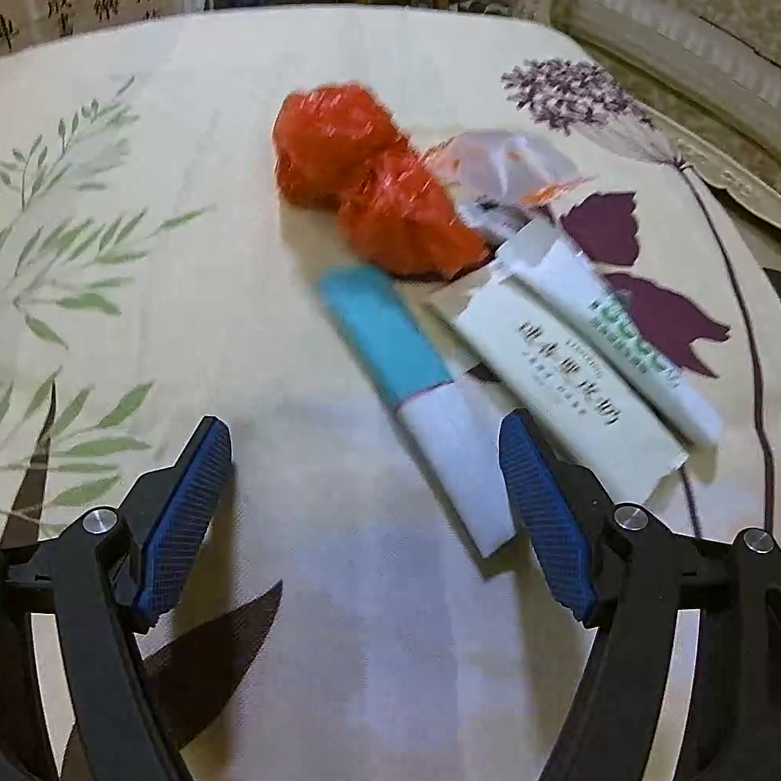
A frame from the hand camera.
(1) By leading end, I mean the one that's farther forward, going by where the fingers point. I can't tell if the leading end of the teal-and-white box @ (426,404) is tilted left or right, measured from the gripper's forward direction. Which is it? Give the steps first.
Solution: Ends: upper (342,264); lower (510,543)
Axis, lower to upper (right, down, forward): [-0.47, -0.82, 0.34]
Fingers: [-0.06, -0.43, 0.90]
Result: Left
